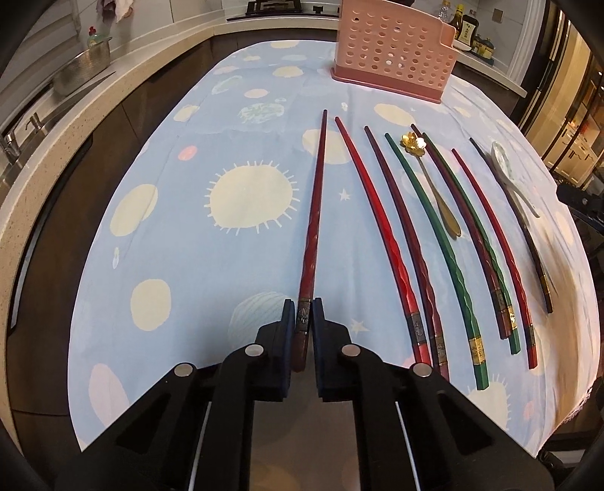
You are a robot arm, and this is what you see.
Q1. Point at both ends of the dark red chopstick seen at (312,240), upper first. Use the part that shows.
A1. (325,109) and (296,371)

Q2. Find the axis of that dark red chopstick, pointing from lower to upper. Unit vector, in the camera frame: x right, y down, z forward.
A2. (0.11, -0.87, 0.47)

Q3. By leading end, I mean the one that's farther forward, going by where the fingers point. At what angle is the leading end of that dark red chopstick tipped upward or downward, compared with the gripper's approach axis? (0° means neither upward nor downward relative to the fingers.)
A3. 46 degrees up

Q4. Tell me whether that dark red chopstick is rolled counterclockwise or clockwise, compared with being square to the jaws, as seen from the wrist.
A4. CW

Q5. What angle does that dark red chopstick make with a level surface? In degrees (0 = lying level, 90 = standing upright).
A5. 0 degrees

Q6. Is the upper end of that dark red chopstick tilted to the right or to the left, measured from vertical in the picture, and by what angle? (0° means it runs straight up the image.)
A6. 6 degrees right

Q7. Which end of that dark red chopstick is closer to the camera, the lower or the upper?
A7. lower

